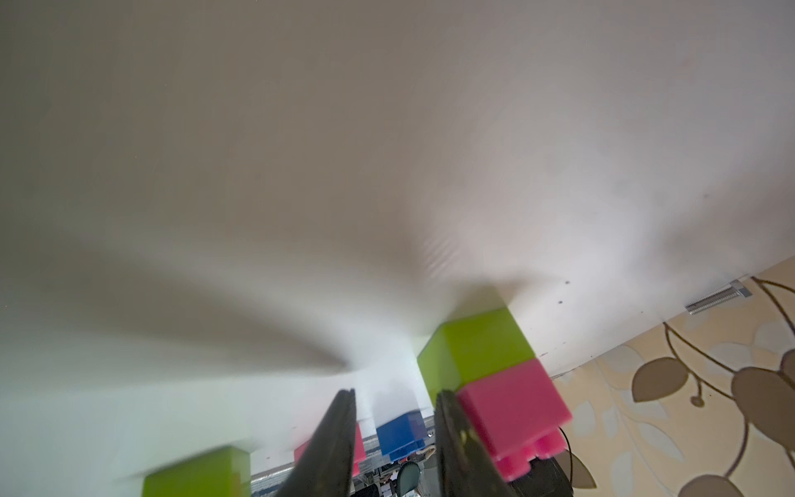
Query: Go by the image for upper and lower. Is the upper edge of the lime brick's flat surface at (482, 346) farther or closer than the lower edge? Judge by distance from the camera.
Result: Farther
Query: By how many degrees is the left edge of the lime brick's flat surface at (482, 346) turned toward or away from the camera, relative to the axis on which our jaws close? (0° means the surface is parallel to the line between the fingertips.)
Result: 12 degrees toward the camera
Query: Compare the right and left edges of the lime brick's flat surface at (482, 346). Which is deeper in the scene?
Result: The right edge
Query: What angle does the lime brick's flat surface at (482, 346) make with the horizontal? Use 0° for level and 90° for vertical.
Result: 87 degrees
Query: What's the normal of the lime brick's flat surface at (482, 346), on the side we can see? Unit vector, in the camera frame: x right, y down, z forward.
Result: x=0.21, y=-0.69, z=-0.69
